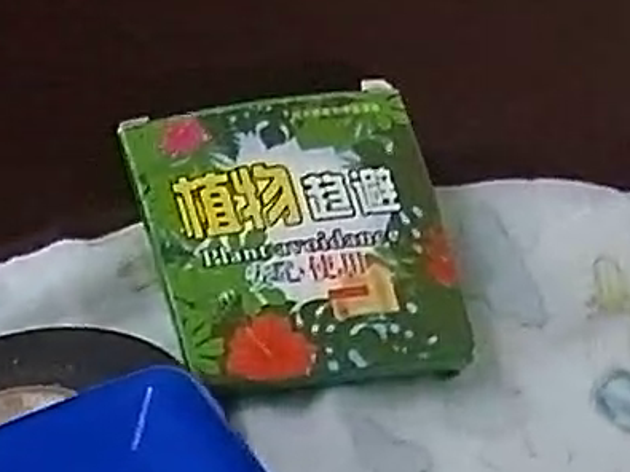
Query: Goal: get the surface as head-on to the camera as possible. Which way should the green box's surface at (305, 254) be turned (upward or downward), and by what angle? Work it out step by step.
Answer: Normal (right, down, forward): x=0.07, y=-0.22, z=-0.97
Result: turn it downward by 11 deg
